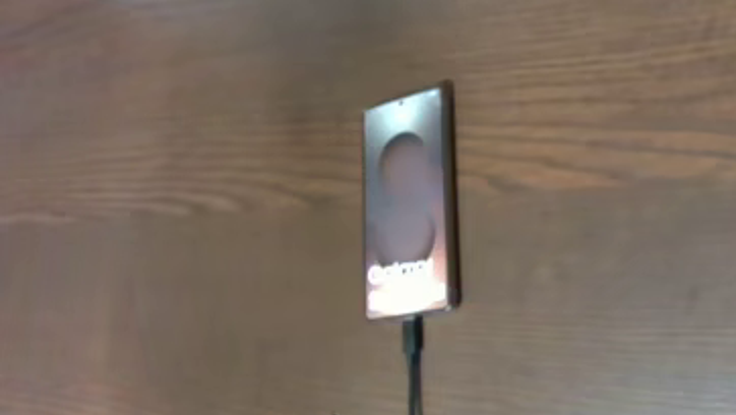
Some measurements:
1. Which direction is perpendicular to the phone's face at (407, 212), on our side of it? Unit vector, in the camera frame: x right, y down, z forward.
(-0.71, -0.16, -0.68)
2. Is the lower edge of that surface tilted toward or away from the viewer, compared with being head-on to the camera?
toward the viewer
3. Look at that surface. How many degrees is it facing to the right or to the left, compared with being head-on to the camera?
43° to the left
